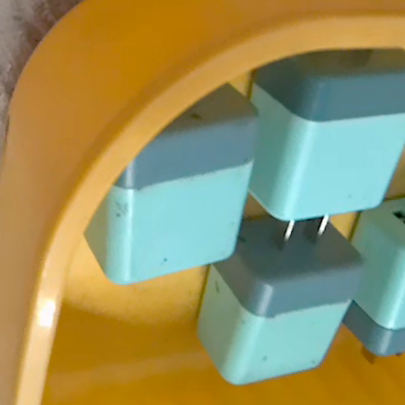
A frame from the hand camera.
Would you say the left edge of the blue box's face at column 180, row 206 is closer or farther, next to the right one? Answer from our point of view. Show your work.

Normal (right, down, forward): x=0.46, y=0.62, z=-0.63
Result: Closer

